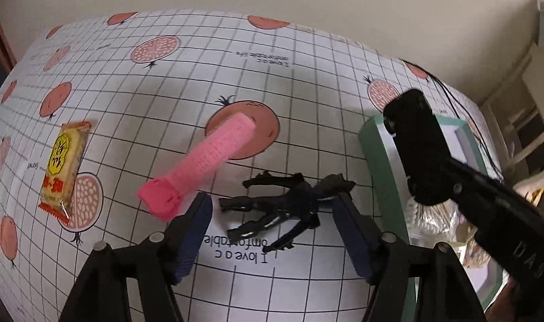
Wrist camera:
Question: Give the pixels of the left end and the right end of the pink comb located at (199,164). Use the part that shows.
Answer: (149,211) and (251,119)

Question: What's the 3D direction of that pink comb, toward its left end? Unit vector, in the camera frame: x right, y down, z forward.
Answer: x=-0.60, y=0.65, z=-0.46

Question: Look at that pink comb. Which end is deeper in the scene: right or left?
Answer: The right end

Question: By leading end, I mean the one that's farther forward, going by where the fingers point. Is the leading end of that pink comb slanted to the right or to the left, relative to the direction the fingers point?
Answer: To the right

